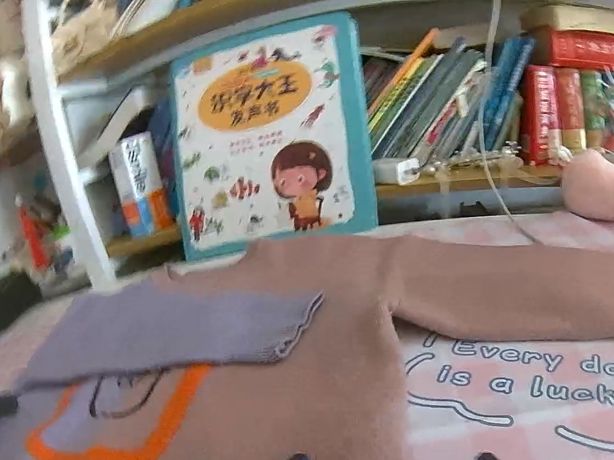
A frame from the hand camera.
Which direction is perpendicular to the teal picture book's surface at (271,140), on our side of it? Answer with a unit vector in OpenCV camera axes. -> (-0.24, 0.02, -0.97)
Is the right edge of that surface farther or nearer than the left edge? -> Nearer
